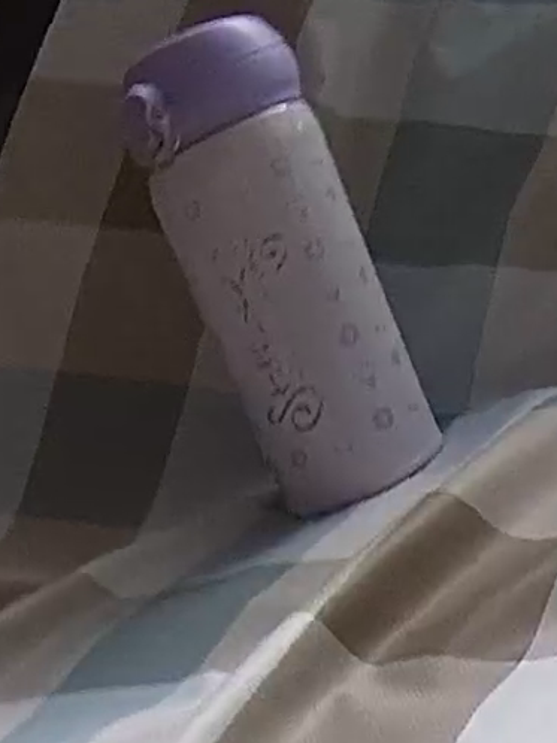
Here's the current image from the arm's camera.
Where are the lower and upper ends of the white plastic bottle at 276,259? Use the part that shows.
373,493 and 191,28

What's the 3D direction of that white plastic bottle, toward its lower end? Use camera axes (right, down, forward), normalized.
[0.42, 0.90, 0.11]

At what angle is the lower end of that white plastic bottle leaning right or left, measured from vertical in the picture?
Right by 21°.

